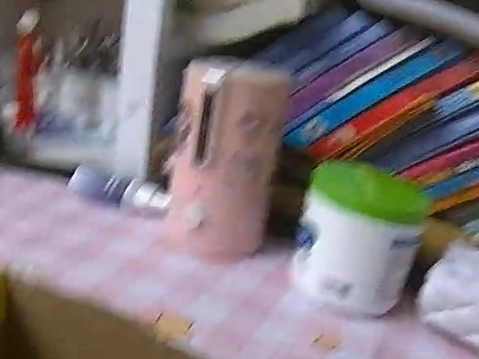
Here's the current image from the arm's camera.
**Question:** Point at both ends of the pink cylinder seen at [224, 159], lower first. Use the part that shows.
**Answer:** [210, 259] and [240, 60]

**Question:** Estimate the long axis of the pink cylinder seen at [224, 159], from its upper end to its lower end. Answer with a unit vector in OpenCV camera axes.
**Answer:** [-0.15, 0.94, 0.31]

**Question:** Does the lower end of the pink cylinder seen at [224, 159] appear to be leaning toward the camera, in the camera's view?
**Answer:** nope

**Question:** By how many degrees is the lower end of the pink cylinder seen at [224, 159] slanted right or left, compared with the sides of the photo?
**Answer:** left by 9 degrees

